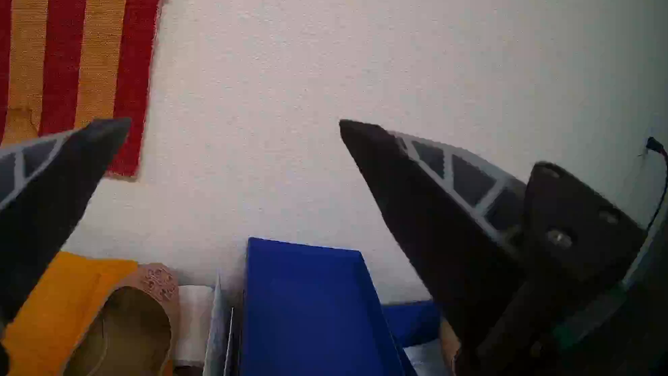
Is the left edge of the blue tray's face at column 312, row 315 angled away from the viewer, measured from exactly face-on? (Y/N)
N
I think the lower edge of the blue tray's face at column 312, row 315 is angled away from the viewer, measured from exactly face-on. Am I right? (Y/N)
N
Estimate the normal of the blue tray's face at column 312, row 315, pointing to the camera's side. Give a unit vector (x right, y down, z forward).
x=0.25, y=-0.83, z=-0.50
